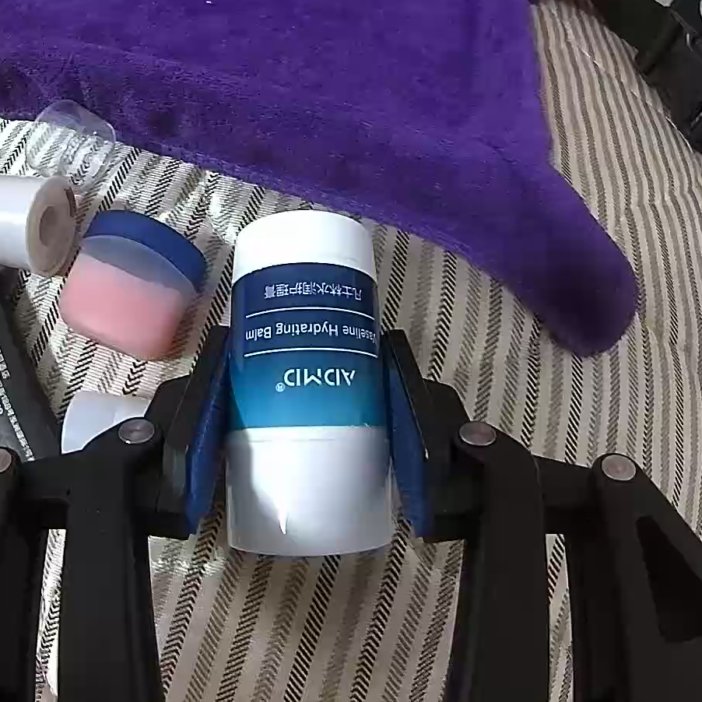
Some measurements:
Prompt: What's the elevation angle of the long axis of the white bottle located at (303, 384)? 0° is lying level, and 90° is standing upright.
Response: 3 degrees.

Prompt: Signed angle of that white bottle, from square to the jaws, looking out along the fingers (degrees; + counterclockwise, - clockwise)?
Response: 1

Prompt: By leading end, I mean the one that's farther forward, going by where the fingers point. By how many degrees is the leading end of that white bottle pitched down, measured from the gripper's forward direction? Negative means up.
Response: -47

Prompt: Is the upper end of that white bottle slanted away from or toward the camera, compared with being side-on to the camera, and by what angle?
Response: 10 degrees away.

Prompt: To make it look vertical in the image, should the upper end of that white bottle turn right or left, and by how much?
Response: Turn it 1 degree right.

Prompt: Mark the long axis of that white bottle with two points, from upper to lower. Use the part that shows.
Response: (301, 211) and (305, 555)

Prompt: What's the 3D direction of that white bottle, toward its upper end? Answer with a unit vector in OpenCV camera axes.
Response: x=-0.04, y=-0.98, z=0.22

